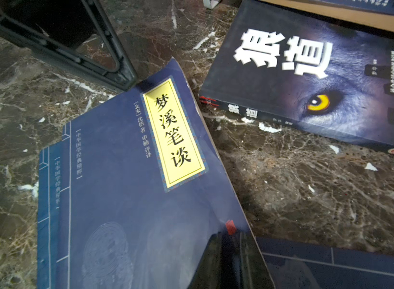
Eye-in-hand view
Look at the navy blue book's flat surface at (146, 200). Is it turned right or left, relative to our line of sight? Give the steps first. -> Normal (right, down, forward): x=-0.36, y=-0.39, z=-0.85
Result: Left.
